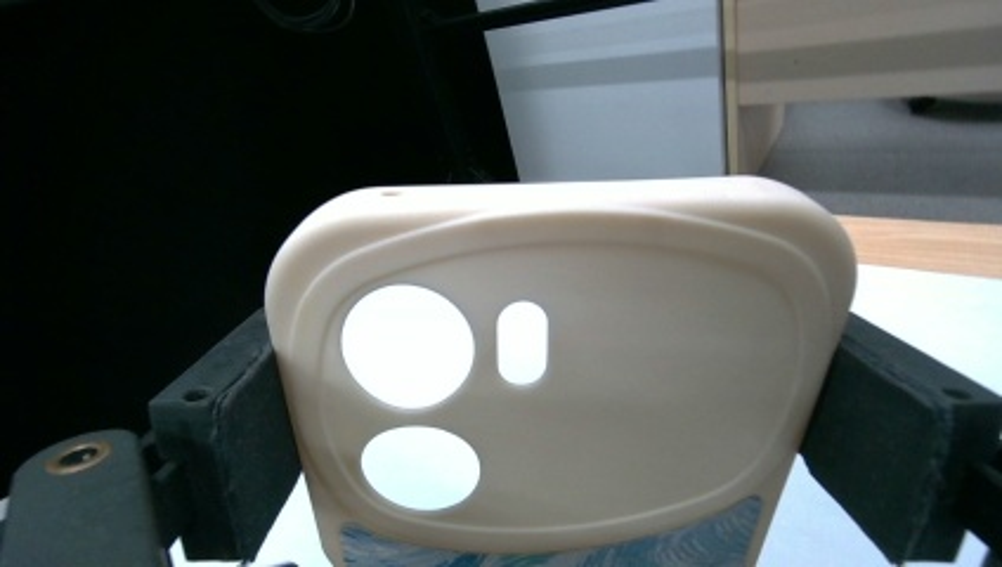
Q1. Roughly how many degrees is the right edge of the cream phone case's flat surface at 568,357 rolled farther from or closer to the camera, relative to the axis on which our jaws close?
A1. Closer by 1°

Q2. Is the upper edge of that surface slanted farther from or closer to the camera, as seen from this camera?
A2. Closer

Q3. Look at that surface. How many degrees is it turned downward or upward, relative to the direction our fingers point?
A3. Down by 3°

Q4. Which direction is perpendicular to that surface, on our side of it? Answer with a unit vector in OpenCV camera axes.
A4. (-0.01, 0.36, -0.93)

